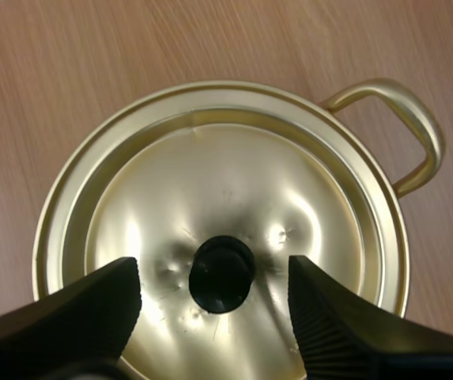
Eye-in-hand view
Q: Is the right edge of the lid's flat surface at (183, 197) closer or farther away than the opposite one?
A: Closer.
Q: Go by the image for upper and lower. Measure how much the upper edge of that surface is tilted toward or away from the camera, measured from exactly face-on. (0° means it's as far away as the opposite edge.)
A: 3° away.
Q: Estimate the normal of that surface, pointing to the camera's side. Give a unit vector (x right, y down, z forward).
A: [-0.07, -0.07, -0.99]
